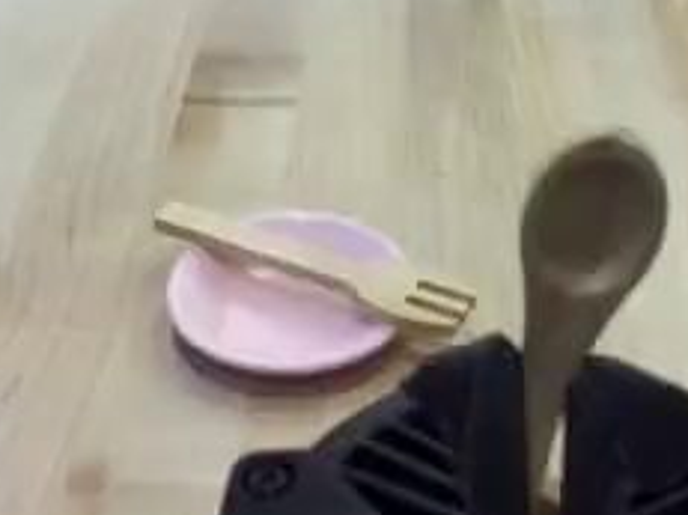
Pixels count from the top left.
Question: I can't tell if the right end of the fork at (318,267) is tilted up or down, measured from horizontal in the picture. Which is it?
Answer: down

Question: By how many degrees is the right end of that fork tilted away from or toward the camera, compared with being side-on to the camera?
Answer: 23° toward

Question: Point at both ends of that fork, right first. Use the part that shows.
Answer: (471,316) and (156,214)

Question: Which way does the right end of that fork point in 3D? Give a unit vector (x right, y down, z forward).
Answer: [0.89, 0.29, -0.36]

